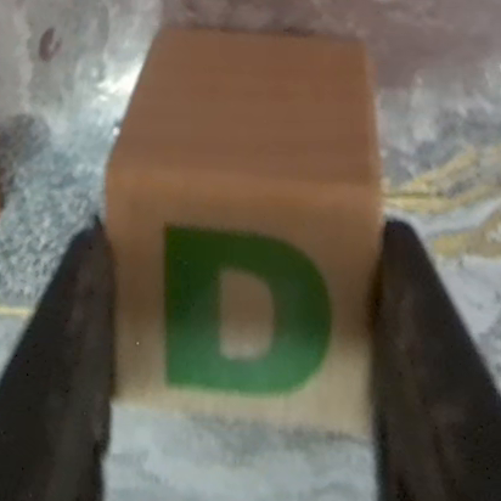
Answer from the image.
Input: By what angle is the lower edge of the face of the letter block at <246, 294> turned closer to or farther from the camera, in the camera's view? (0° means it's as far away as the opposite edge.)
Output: 41° farther from the camera
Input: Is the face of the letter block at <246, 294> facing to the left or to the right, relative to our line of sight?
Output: To the left
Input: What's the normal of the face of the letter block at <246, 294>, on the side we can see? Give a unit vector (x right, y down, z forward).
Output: [-0.10, 0.63, -0.77]
